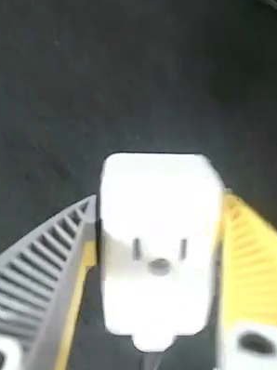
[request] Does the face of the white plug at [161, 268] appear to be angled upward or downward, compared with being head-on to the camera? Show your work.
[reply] Normal (right, down, forward): (0.02, 0.33, -0.94)
Result: down
